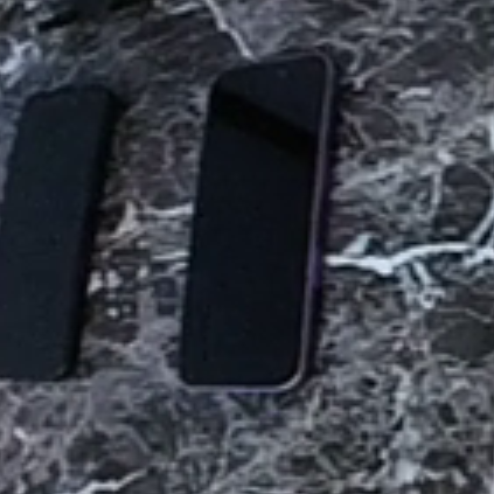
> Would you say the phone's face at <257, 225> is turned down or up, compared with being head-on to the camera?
Up
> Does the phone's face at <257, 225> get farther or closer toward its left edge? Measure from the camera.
Farther
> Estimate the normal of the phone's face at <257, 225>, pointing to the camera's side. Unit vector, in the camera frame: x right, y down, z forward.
[-0.61, -0.25, -0.75]
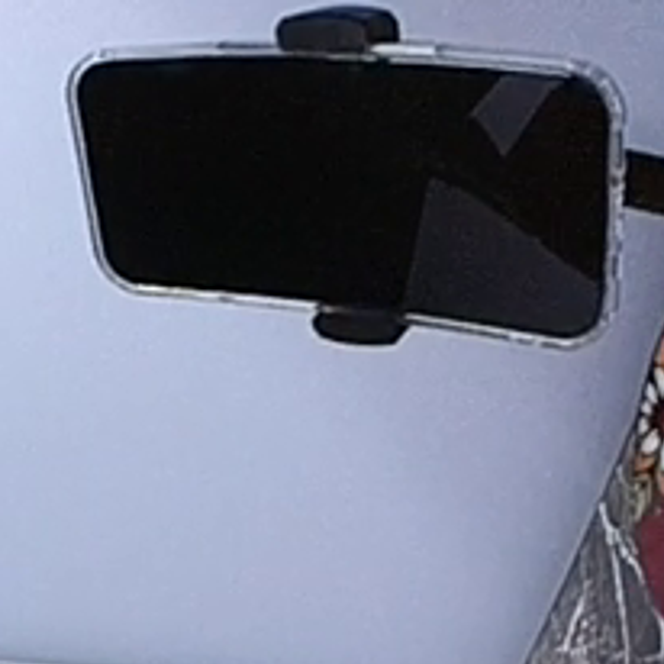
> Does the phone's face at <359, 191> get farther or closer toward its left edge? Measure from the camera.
Farther
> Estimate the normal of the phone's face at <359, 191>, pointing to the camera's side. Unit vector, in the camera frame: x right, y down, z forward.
[-0.33, 0.38, -0.87]
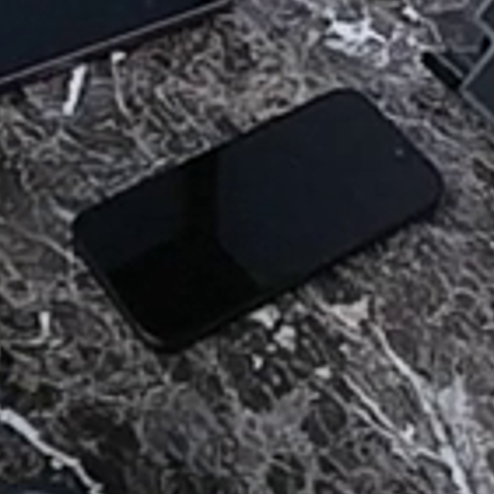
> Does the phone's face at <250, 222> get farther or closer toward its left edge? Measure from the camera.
Closer
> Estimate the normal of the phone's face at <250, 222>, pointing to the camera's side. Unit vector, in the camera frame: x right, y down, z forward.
[0.11, -0.56, -0.82]
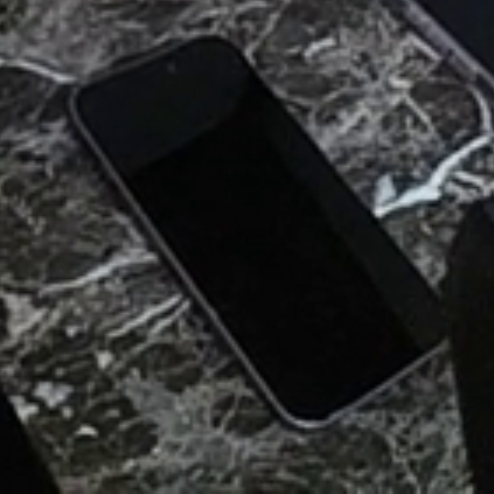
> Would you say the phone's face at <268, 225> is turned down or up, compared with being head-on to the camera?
Up
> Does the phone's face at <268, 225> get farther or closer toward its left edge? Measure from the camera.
Closer
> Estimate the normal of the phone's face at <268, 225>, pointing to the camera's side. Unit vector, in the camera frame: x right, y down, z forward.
[0.24, -0.45, -0.86]
